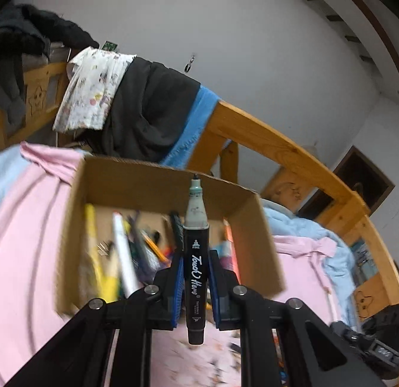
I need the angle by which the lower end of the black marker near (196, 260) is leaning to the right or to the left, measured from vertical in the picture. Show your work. Ends: lower (195, 344); upper (196, 174)
Result: 0 deg
